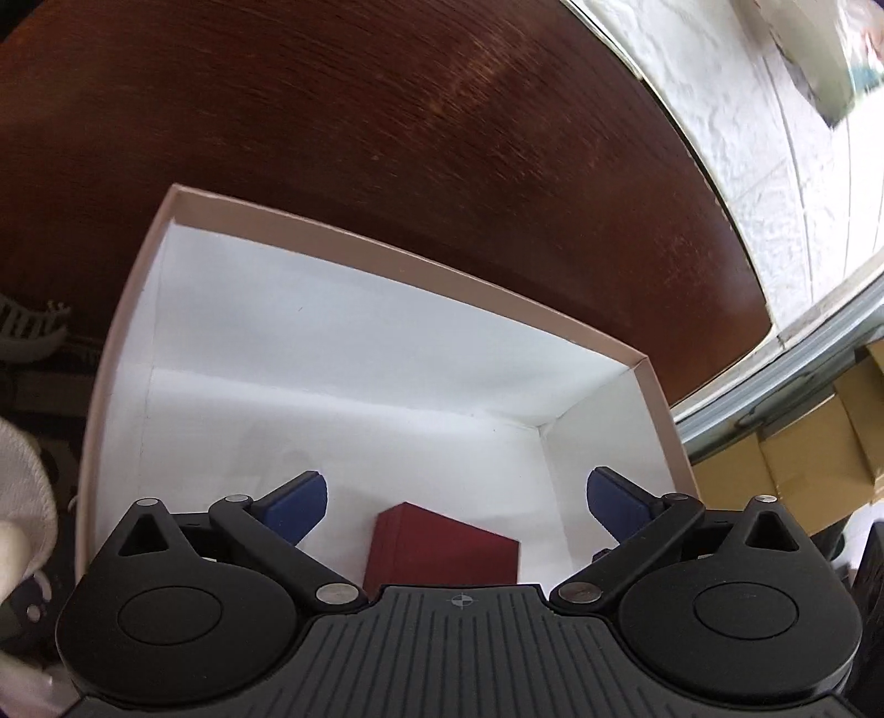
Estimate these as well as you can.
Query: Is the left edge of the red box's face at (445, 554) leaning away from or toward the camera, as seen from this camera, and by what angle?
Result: 35 degrees toward the camera.
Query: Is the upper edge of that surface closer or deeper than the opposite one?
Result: Deeper.
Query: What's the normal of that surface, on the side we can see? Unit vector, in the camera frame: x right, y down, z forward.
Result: x=0.57, y=-0.47, z=-0.67
